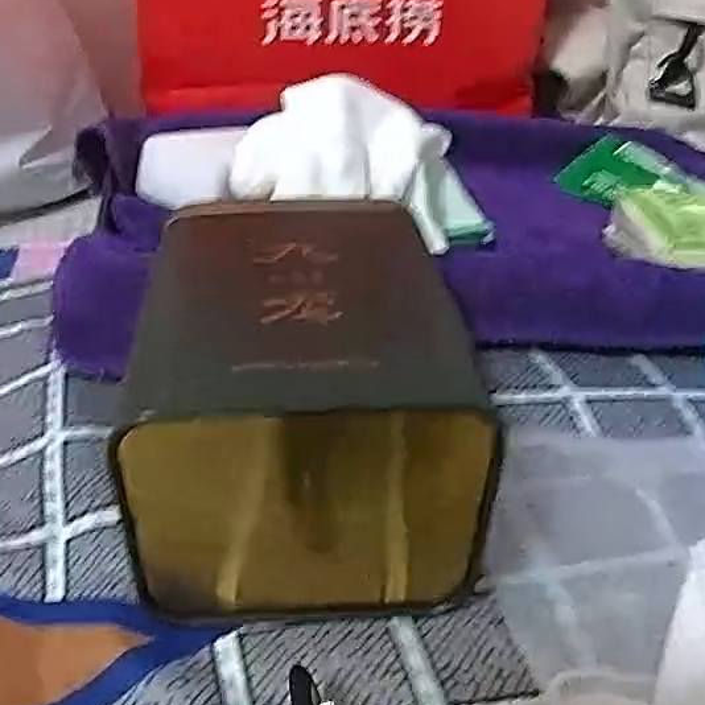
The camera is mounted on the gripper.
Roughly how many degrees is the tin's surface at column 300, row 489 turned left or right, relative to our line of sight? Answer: 3 deg right.
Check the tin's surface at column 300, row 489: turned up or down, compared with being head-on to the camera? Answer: Down.
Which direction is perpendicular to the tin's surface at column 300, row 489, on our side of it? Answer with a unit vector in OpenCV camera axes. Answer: x=0.08, y=0.52, z=-0.85
